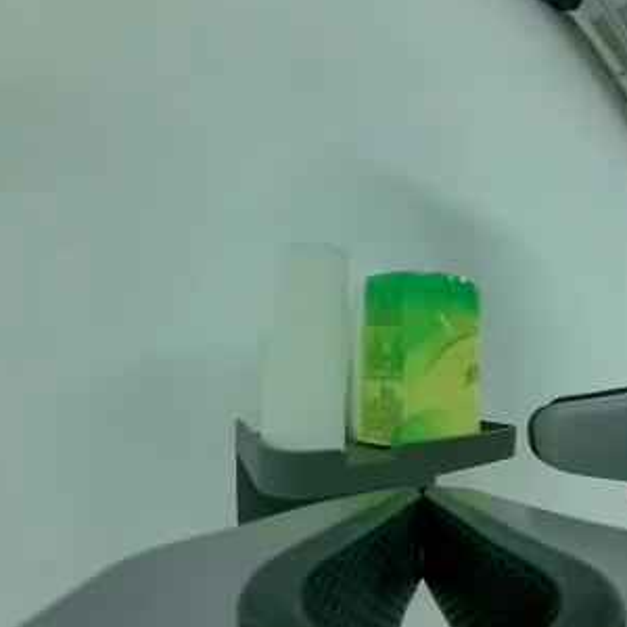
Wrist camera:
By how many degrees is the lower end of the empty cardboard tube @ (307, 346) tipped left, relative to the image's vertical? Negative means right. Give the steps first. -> Ends: lower (303, 450); upper (316, 244)
Result: 4
